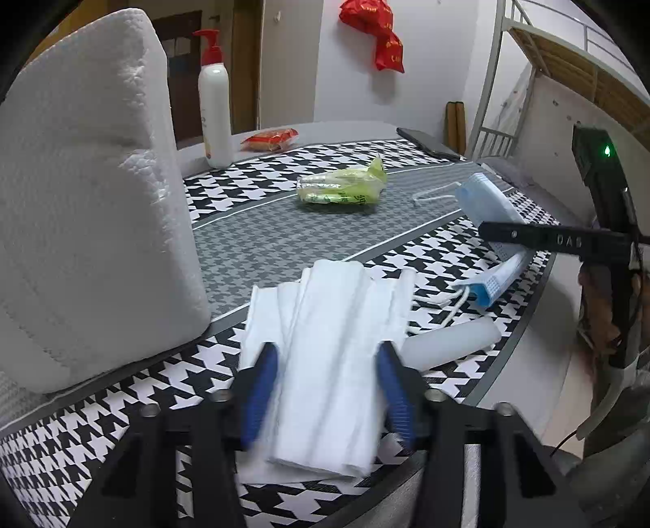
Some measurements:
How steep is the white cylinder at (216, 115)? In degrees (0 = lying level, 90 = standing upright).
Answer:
87 degrees
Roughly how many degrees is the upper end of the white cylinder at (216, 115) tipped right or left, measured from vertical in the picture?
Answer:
Left by 3 degrees
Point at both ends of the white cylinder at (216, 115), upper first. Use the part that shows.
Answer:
(215, 63) and (220, 168)
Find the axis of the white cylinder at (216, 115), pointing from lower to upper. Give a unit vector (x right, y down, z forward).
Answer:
(0.08, -0.74, -0.66)
